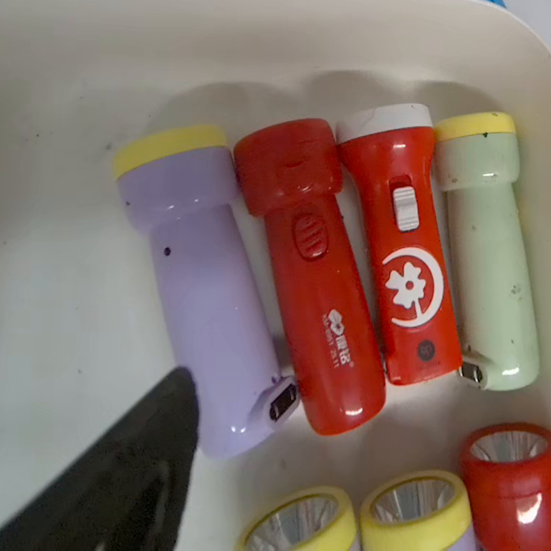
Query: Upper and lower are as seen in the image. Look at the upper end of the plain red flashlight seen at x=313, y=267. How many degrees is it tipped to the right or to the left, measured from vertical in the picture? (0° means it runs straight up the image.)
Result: To the left by 13°.
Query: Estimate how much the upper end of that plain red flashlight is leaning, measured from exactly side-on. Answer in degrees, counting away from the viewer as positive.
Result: -3
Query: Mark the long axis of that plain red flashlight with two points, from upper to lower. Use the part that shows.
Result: x=281, y=123 and x=350, y=430
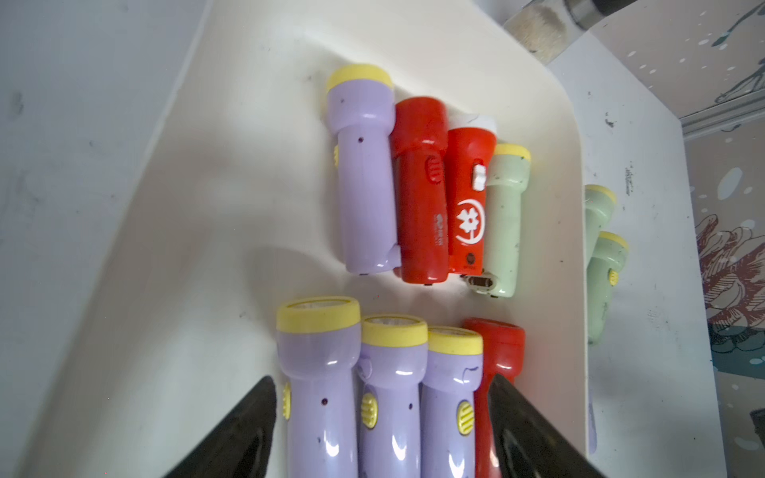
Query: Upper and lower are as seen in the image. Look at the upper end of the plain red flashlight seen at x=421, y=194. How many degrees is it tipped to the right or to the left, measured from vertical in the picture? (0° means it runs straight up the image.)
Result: To the left by 3°.
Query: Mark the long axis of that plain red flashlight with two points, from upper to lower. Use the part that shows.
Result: x=417, y=97 and x=426, y=284
